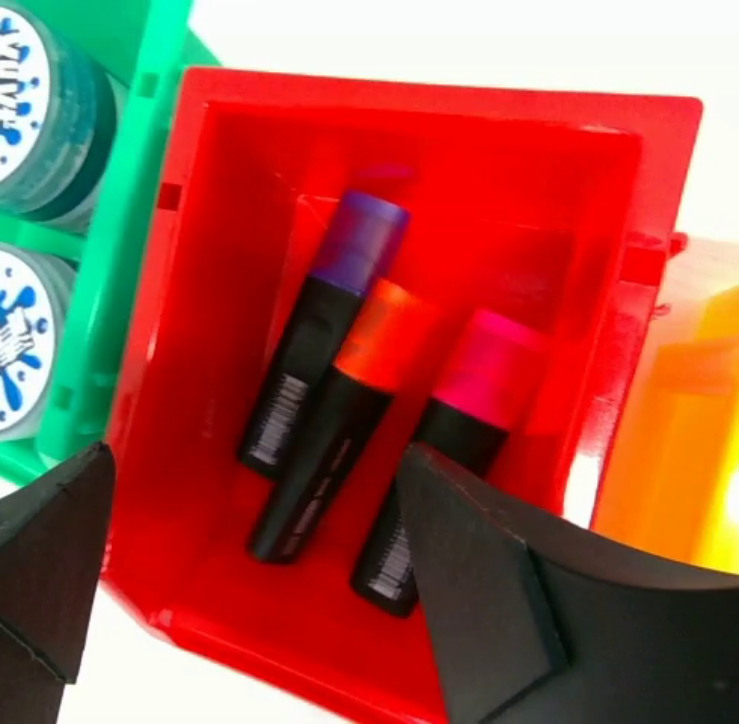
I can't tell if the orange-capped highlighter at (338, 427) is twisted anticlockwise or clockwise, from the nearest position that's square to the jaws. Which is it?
clockwise

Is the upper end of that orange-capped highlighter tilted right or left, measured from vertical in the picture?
right

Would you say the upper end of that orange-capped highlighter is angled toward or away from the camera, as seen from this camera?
toward

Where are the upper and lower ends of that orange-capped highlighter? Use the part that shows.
(411, 292) and (265, 563)

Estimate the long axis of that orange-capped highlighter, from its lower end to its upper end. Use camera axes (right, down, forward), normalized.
x=0.47, y=-0.88, z=-0.07

